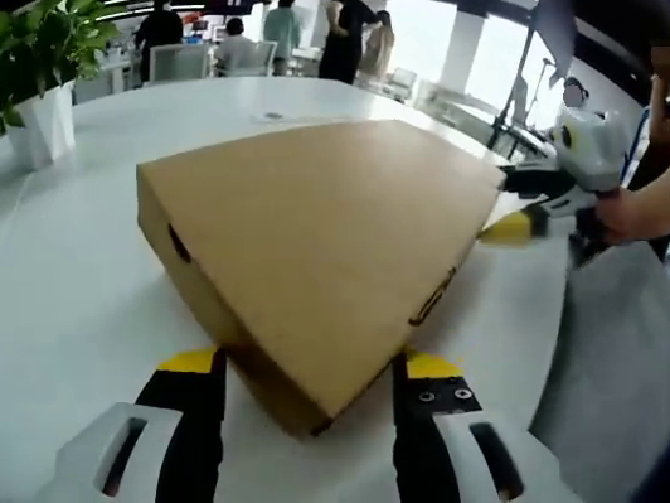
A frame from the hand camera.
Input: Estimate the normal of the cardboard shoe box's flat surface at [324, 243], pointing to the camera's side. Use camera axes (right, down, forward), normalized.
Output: (0.26, -0.66, -0.70)
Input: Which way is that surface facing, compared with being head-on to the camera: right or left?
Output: right
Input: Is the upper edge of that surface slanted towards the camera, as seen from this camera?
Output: nope
